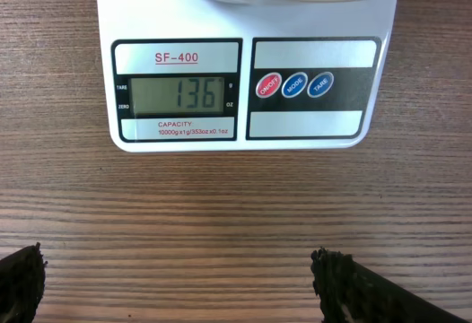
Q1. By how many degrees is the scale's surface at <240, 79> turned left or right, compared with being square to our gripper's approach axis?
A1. right by 1 degree

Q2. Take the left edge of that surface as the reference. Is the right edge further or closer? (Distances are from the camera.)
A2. further

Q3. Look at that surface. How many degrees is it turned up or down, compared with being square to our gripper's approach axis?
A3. up by 5 degrees

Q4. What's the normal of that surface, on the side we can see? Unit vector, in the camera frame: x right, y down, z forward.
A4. x=0.17, y=0.37, z=-0.91

